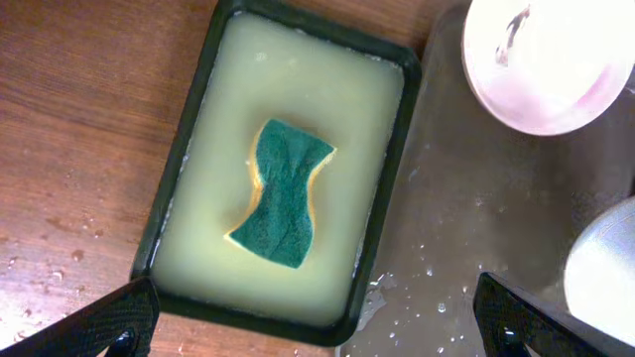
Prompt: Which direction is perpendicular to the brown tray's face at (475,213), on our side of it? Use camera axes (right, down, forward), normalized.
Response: [0.16, -0.05, -0.99]

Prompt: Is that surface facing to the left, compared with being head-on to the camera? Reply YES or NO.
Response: NO

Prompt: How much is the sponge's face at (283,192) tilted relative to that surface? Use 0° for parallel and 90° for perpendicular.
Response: 8 degrees.

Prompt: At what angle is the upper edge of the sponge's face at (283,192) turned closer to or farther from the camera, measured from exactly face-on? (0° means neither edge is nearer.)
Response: 6 degrees closer to the camera.

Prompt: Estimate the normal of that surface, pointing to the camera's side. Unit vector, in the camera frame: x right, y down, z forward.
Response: [0.08, 0.07, -0.99]

